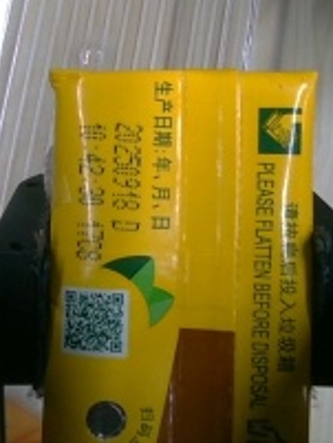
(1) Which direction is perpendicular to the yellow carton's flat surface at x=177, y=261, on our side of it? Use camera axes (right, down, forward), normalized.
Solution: x=0.11, y=0.05, z=-0.99
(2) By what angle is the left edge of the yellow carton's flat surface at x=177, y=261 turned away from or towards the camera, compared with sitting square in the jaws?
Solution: 0°
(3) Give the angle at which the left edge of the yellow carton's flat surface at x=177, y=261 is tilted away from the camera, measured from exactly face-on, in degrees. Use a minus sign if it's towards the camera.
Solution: -8
